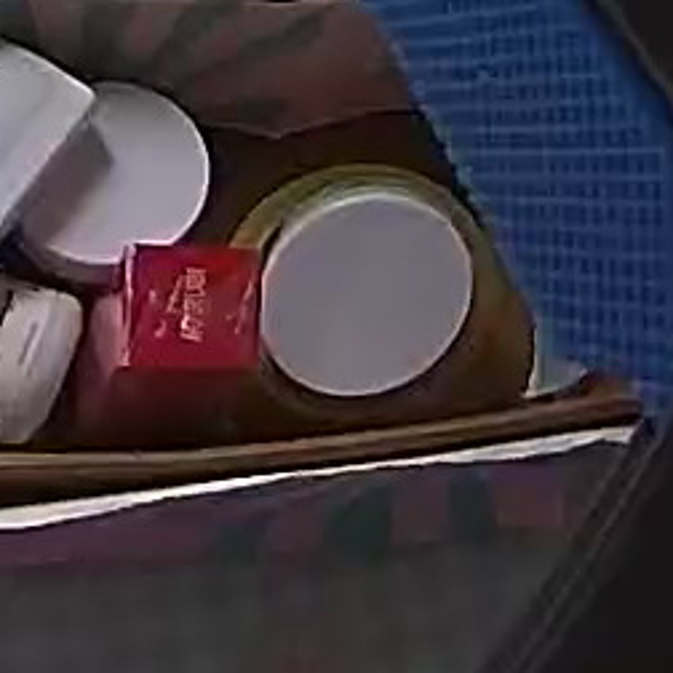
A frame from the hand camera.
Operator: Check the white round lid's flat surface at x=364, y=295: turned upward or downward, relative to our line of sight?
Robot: Down
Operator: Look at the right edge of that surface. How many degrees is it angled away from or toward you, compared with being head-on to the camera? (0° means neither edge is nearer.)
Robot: Away by 3 degrees
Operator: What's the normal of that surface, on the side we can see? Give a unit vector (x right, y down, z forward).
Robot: [0.04, 0.18, -0.98]
